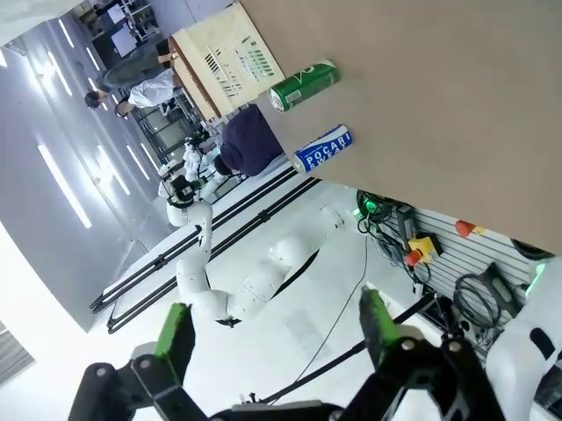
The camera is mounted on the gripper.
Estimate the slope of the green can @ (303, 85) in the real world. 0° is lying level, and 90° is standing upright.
87°.
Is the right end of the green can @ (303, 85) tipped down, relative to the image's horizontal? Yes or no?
No.
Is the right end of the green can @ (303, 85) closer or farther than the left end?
Farther.
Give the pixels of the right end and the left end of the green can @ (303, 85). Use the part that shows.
(336, 67) and (271, 104)
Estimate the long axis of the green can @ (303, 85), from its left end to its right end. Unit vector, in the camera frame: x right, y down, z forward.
[0.82, -0.56, 0.10]
